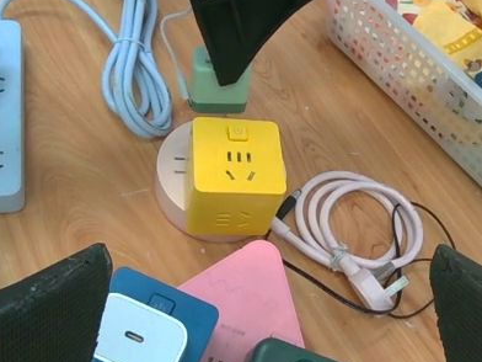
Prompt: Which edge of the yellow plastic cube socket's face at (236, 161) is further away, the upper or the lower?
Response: upper

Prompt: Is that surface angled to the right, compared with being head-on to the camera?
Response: yes

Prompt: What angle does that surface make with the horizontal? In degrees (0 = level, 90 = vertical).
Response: 2°

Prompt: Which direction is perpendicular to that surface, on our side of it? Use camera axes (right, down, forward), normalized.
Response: x=0.17, y=-0.52, z=-0.83

